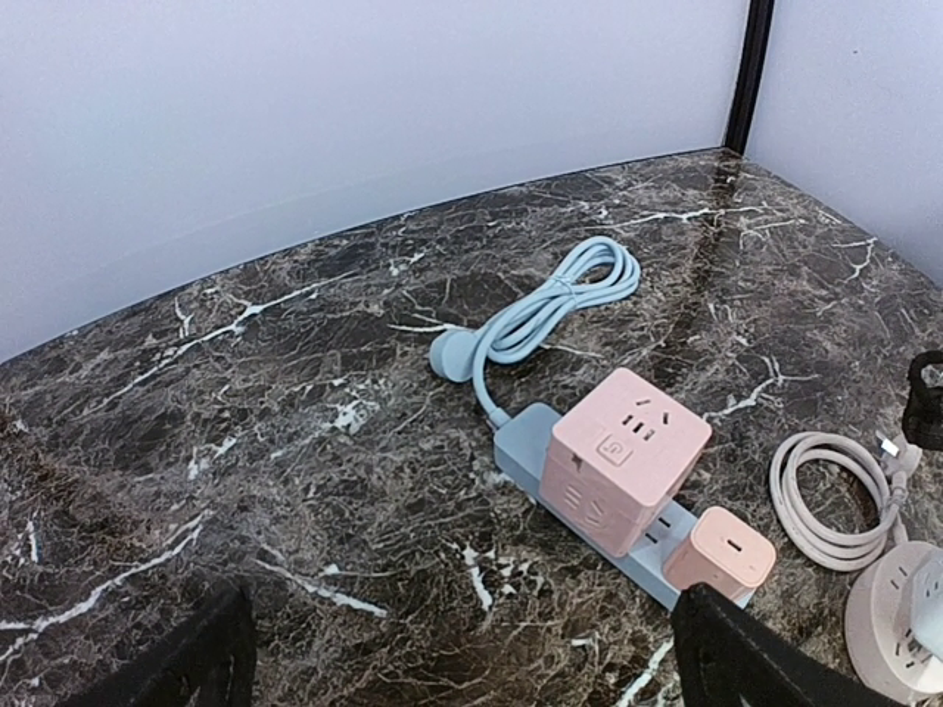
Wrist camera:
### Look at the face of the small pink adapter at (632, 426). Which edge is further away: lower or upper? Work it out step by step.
Normal (right, down, forward): x=-0.01, y=-0.70, z=-0.72
Result: Upper

